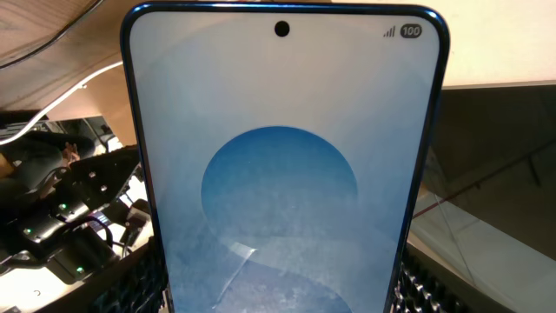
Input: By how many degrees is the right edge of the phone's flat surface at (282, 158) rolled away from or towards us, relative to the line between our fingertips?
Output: 2 degrees towards.
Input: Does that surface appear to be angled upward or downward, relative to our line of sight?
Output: Down.
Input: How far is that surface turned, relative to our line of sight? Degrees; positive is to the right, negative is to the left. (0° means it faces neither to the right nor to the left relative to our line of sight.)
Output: -2
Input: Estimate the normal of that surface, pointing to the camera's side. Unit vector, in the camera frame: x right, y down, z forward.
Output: (-0.04, 0.36, -0.93)
